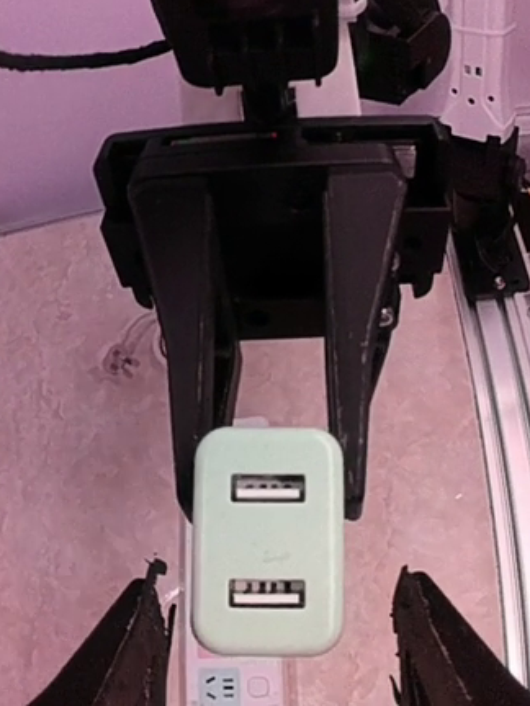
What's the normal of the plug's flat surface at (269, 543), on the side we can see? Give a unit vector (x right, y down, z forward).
[-0.08, -0.31, -0.95]

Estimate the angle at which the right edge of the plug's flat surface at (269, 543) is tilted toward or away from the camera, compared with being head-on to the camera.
4° toward

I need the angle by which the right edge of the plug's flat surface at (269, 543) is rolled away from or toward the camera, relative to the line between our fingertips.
3° toward

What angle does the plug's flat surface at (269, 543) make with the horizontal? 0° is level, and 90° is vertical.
17°

